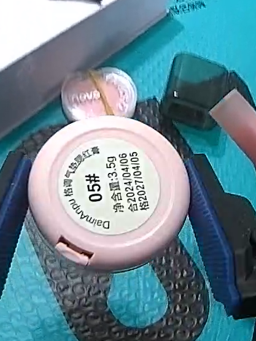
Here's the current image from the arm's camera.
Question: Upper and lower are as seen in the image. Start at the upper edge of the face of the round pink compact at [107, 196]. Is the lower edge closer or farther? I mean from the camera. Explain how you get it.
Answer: Normal (right, down, forward): x=0.13, y=-0.33, z=-0.93
Result: closer

